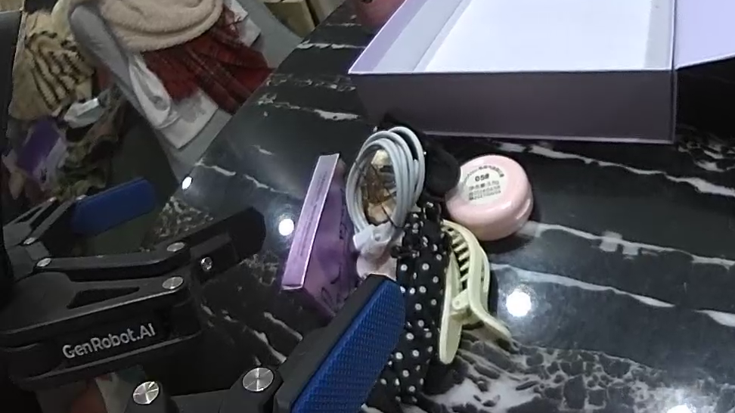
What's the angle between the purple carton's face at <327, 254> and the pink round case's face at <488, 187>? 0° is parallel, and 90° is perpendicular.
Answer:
88°
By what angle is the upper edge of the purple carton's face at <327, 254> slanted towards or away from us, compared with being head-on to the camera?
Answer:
away by 6°
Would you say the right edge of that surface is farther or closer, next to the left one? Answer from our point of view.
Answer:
farther
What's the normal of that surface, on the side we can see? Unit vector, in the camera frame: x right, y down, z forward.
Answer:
[0.88, -0.09, -0.46]
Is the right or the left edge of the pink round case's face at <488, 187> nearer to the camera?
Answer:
right
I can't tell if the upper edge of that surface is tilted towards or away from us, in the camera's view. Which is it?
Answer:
away
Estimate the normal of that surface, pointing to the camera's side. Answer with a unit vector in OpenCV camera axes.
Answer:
[-0.45, -0.58, -0.68]
